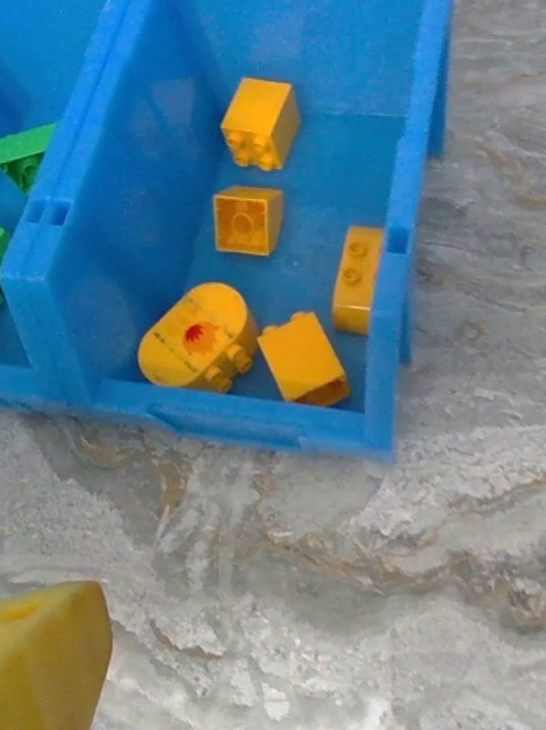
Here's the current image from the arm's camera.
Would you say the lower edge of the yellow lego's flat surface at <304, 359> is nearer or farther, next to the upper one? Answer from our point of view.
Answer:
nearer
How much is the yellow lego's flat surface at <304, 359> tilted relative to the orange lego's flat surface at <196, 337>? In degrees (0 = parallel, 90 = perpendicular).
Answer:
3 degrees
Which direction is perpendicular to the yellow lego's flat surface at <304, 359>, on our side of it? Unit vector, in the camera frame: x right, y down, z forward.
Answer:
x=-0.24, y=-0.35, z=-0.90
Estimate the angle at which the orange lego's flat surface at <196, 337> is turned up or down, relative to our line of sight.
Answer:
23 degrees up
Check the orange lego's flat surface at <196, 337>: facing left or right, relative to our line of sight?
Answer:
left
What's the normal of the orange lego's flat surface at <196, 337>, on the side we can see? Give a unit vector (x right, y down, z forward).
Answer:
x=-0.19, y=-0.33, z=-0.92
